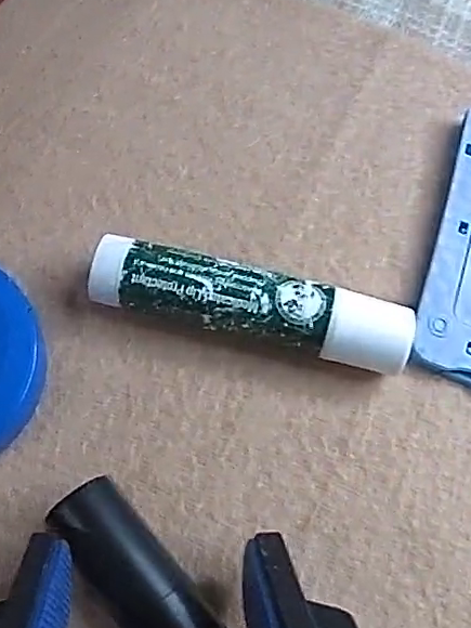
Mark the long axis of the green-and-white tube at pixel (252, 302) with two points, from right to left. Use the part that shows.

(411, 345) and (92, 263)

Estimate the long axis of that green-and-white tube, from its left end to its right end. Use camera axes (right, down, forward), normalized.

(0.97, 0.24, -0.03)

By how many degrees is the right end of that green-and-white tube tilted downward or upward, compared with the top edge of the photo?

14 deg down.

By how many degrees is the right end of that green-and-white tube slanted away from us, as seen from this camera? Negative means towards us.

-1

